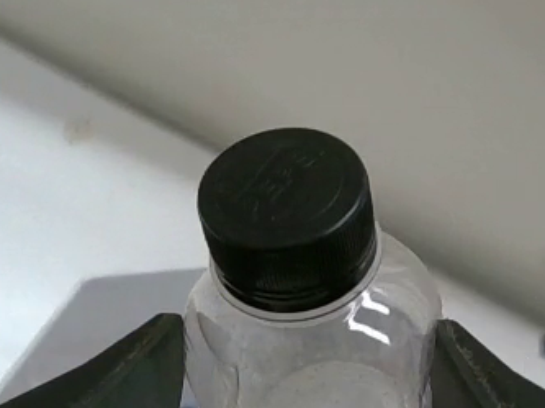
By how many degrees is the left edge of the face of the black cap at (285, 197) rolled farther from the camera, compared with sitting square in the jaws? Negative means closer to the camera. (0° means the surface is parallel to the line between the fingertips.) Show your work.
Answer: Normal (right, down, forward): (-0.18, -0.71, -0.68)
Line between the fingertips: (1.00, 0.00, -0.10)
Result: 6
